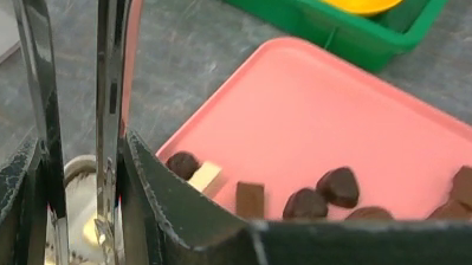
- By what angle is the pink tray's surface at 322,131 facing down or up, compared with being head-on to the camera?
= 32 deg up
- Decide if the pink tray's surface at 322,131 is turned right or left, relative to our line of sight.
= right
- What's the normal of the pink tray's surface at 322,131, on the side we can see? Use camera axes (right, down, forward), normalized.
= x=0.15, y=-0.50, z=-0.85
